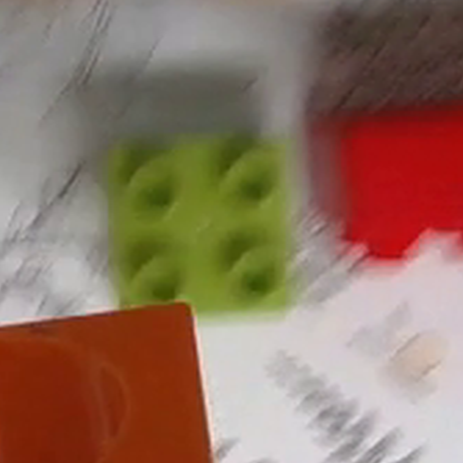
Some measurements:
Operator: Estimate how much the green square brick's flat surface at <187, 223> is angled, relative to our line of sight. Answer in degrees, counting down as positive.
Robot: 7
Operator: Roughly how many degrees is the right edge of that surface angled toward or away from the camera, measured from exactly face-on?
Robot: Away by 8°.
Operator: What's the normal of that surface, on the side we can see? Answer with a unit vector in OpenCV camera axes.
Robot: x=0.17, y=0.13, z=-0.98
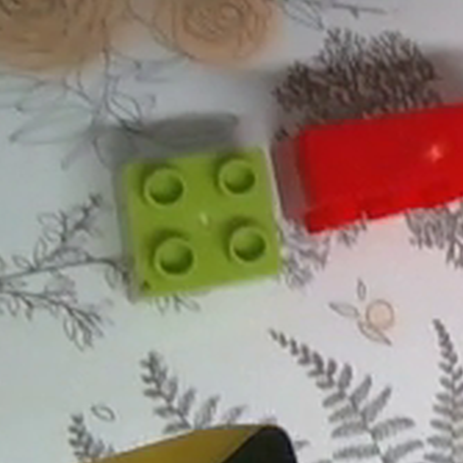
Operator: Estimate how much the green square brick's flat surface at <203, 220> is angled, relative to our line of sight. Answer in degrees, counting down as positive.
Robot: -7
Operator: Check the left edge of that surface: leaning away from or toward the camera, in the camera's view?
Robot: Toward.
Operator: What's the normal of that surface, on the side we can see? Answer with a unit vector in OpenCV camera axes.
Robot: x=0.20, y=-0.10, z=-0.97
